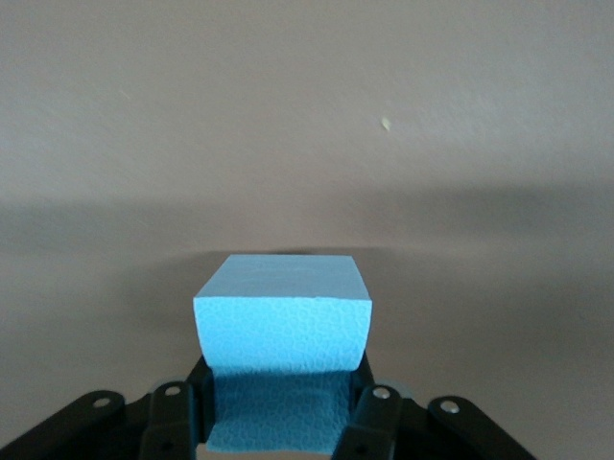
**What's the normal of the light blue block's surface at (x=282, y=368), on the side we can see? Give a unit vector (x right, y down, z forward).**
x=0.01, y=0.18, z=-0.98

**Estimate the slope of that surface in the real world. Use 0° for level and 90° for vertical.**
4°

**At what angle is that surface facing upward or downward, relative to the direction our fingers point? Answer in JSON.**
{"direction": "down", "degrees": 6}

